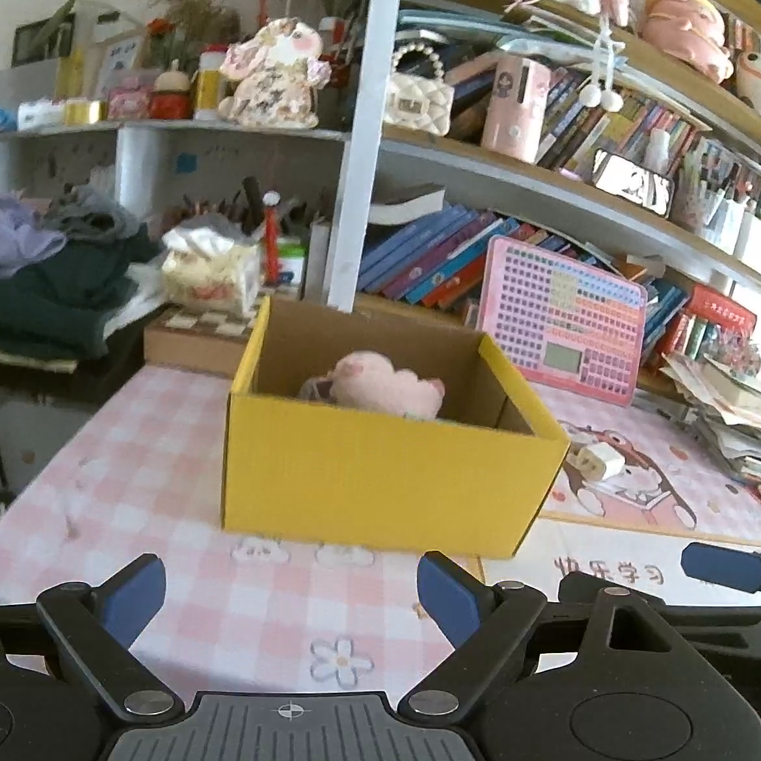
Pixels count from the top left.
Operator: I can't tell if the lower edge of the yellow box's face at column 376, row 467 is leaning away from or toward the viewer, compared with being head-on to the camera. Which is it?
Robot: away
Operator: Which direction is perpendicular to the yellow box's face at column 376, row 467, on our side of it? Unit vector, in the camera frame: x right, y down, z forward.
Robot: x=0.10, y=0.45, z=-0.89
